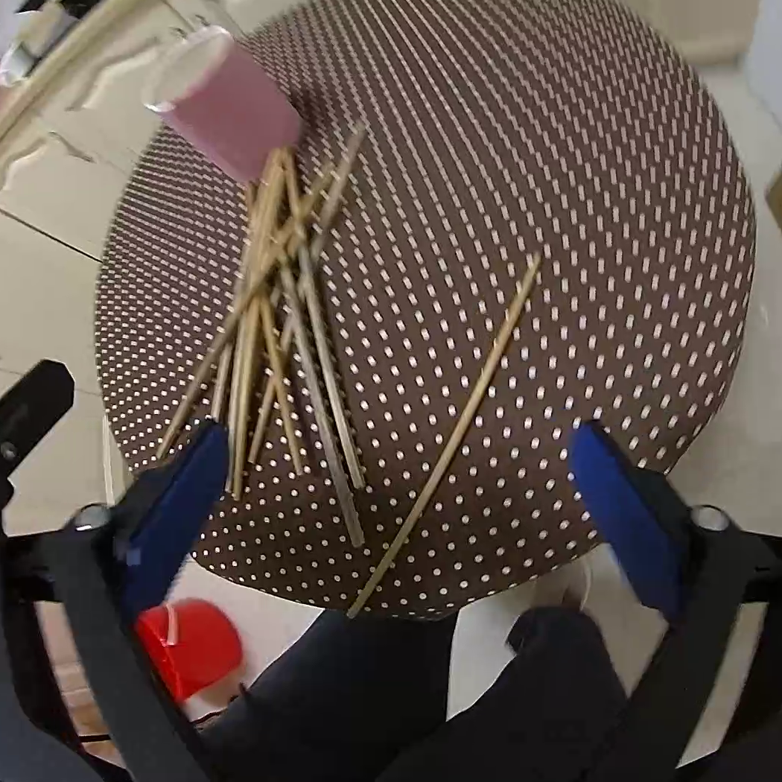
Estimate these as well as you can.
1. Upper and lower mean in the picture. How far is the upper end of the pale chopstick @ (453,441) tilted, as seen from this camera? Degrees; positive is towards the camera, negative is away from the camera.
4
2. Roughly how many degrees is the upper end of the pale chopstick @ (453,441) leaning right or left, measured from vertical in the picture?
27° right.
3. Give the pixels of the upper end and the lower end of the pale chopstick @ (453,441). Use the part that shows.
(540,255) and (353,618)
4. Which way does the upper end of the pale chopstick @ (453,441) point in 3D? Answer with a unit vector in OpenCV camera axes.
x=0.45, y=-0.89, z=-0.02
